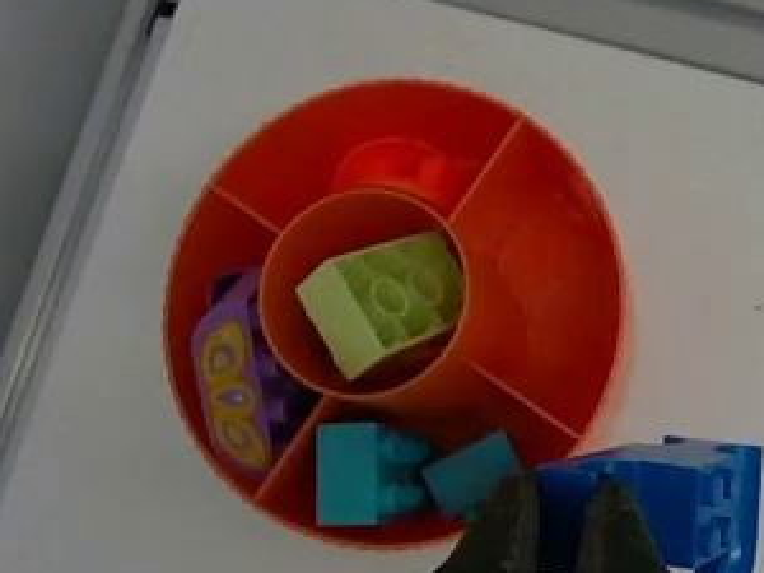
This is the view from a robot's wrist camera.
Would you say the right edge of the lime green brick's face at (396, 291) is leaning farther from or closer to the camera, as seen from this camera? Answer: farther
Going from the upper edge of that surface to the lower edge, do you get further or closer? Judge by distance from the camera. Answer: closer
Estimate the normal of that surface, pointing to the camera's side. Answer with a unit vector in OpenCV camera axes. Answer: (0.49, -0.37, -0.79)
